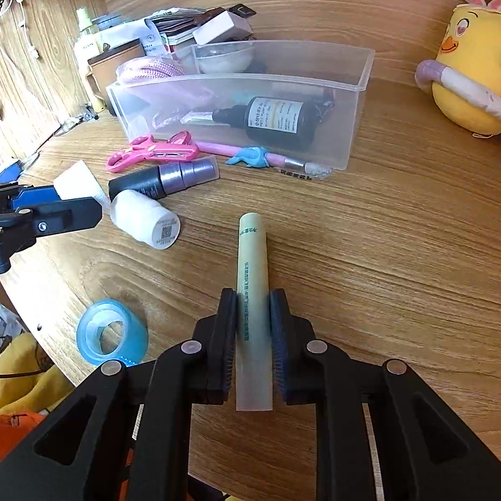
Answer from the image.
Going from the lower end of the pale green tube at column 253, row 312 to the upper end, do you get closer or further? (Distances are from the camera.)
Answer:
further
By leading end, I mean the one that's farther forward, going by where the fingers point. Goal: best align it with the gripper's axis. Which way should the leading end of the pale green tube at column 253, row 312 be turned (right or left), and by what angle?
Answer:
0°
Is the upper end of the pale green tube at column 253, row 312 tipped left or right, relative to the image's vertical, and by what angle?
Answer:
left by 1°
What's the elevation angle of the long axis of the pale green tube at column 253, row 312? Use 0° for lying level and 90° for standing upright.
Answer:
0°
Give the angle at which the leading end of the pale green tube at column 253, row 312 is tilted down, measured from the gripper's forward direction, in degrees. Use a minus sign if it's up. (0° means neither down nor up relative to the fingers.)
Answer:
-36
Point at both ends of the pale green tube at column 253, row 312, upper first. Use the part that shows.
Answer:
column 252, row 212 and column 255, row 411
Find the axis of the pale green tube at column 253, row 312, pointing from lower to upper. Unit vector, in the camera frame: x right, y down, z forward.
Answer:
(-0.01, -0.81, 0.58)
